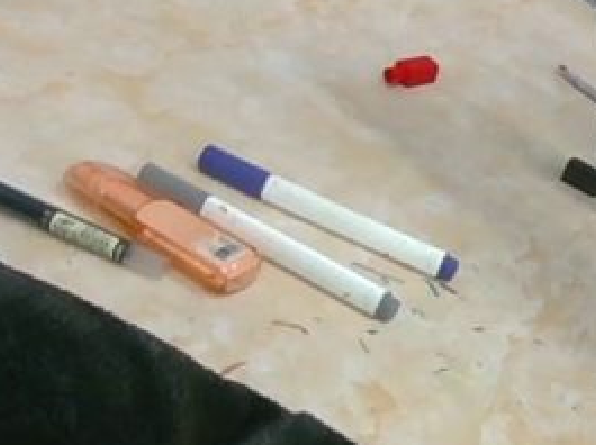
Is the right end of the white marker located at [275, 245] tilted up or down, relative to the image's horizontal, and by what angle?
30° down
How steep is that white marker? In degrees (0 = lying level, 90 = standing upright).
2°
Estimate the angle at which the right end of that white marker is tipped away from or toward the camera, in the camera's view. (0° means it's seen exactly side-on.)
19° toward
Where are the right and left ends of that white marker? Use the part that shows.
[396, 314] and [142, 169]
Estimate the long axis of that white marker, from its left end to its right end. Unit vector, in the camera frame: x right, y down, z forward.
x=0.81, y=0.49, z=-0.31
